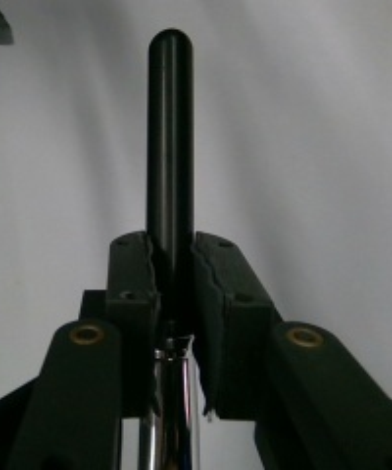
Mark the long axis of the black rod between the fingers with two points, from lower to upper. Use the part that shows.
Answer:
x=173, y=327 and x=170, y=30
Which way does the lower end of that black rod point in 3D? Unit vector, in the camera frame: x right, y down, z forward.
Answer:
[0.01, 1.00, -0.05]
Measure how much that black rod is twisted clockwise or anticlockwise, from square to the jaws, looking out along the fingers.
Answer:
1 deg anticlockwise
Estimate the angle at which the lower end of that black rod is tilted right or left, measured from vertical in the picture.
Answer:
1 deg right
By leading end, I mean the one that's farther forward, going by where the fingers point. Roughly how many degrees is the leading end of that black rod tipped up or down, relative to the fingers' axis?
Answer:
69 deg up
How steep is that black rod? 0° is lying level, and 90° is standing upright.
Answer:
17 deg
